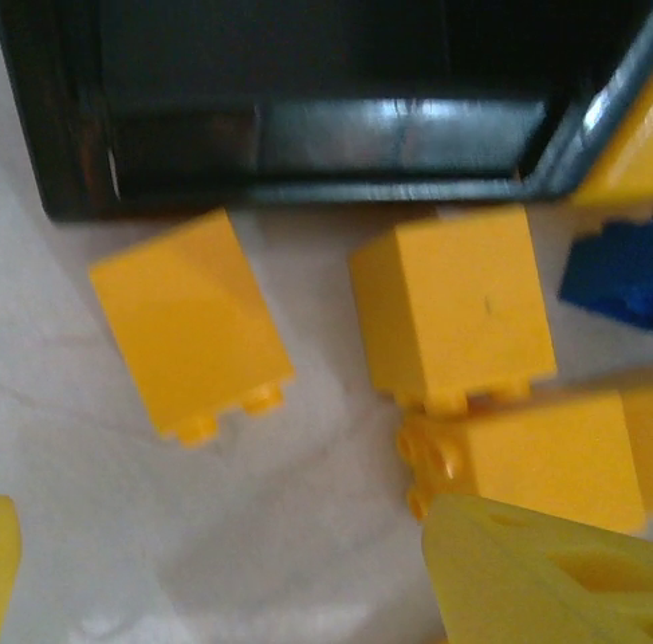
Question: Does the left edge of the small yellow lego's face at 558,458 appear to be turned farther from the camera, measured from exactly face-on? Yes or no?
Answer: No.

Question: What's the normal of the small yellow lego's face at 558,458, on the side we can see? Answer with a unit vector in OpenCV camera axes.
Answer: (0.29, -0.05, -0.96)

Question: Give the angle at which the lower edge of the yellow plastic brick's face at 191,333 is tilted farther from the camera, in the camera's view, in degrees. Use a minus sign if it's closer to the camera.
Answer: -1

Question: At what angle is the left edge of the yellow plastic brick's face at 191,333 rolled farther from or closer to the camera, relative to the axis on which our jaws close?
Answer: 5° closer to the camera.

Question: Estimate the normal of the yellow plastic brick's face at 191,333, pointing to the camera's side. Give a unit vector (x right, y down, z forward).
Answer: (0.29, -0.04, -0.96)

